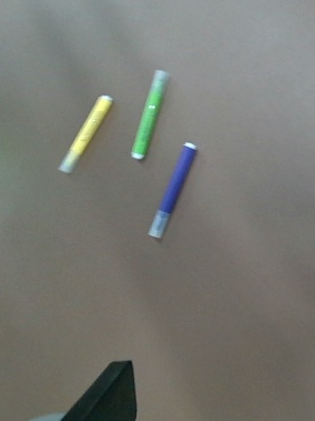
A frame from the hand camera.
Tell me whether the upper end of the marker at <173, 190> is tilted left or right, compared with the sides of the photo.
Right.
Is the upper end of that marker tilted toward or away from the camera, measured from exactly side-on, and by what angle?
Toward the camera by 1 deg.
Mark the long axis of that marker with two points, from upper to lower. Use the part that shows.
<192, 143> and <154, 237>
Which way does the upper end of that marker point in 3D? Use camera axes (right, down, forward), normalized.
(0.37, -0.93, -0.07)
